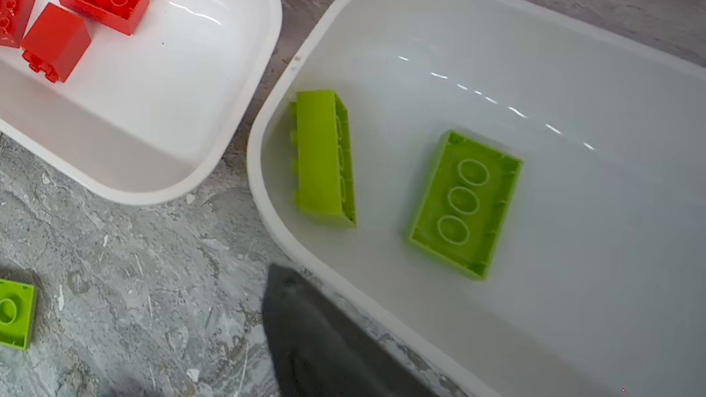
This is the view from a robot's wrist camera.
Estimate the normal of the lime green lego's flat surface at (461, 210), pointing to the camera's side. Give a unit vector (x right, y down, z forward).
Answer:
[0.26, -0.17, -0.95]
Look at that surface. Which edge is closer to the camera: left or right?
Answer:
The left edge
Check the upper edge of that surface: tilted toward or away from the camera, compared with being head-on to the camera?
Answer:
Away
